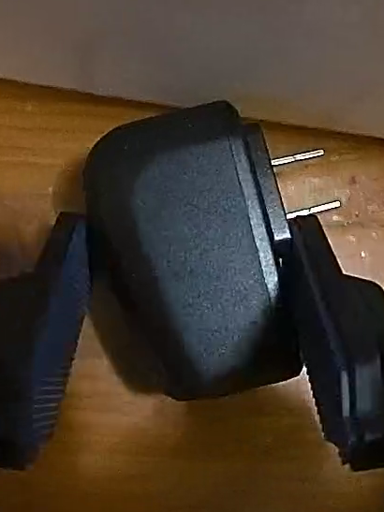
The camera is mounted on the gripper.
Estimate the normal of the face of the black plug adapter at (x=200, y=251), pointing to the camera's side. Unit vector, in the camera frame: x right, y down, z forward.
[0.06, -0.01, -1.00]

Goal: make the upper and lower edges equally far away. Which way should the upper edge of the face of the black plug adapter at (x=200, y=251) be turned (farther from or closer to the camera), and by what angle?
Turn it 1 degree closer to the camera.

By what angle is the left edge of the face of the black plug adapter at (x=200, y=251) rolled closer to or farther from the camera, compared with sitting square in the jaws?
2 degrees closer.

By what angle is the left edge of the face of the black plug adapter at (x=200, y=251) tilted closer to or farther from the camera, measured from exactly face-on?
4 degrees closer.

